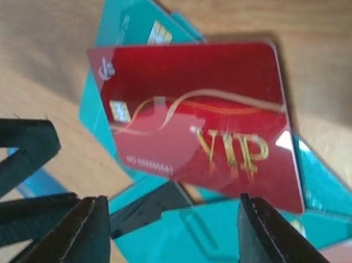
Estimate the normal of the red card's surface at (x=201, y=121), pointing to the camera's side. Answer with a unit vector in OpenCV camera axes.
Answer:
[-0.66, 0.45, -0.60]
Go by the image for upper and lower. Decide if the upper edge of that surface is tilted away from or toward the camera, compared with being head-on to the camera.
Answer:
toward the camera
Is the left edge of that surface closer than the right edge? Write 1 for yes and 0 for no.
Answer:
0
